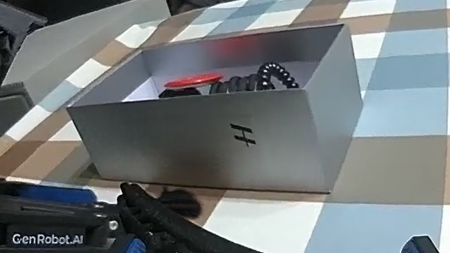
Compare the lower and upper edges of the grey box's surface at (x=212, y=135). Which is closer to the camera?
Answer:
Upper
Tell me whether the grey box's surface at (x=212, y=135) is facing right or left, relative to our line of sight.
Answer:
Left
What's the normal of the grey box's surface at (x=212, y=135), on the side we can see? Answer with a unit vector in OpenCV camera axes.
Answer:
(-0.44, 0.53, -0.73)
